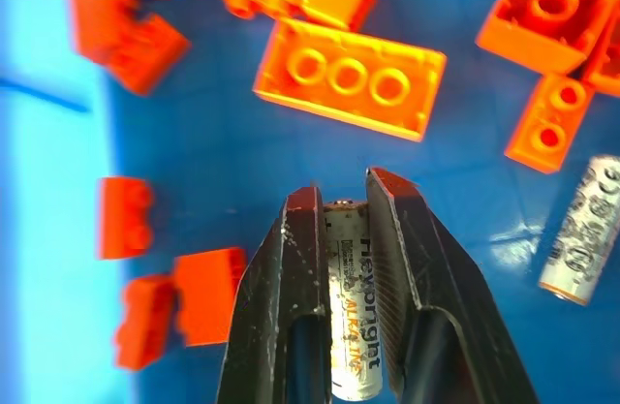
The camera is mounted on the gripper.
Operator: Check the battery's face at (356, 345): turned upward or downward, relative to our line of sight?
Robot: Down.
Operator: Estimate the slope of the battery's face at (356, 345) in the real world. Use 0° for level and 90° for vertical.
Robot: 14 degrees.
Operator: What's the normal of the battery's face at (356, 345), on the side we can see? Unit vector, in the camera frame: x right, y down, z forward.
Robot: [0.04, 0.08, -1.00]
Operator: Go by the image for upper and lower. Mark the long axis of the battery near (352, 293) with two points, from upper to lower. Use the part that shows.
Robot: (344, 200) and (361, 400)
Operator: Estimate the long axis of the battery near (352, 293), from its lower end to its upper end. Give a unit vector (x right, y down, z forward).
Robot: [-0.08, -1.00, 0.02]
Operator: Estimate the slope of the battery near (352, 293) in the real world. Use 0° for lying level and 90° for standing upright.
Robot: 3 degrees.
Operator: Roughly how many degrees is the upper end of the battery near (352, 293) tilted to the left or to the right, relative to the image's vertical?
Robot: Left by 5 degrees.
